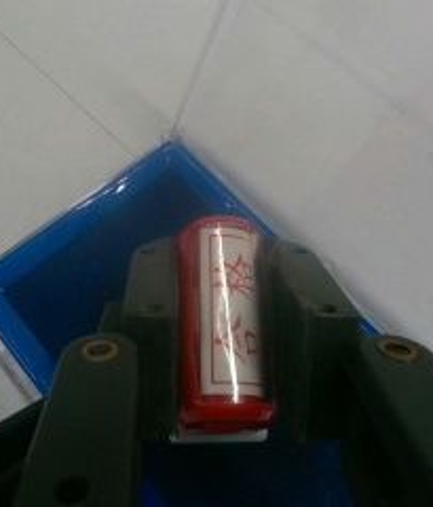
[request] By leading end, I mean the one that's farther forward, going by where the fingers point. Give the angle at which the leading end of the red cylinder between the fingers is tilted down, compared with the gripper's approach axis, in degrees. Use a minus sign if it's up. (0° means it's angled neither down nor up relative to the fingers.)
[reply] -46
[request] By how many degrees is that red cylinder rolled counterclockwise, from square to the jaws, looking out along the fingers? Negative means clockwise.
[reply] 1
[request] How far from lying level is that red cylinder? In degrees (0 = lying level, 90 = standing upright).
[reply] 3°.
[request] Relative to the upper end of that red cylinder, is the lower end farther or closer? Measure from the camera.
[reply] Closer.
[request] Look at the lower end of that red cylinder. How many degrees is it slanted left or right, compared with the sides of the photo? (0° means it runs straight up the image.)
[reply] 3° right.
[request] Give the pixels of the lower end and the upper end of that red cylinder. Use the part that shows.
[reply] <226, 431> and <214, 217>
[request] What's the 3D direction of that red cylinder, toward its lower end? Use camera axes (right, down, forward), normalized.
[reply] [0.05, 0.90, -0.43]
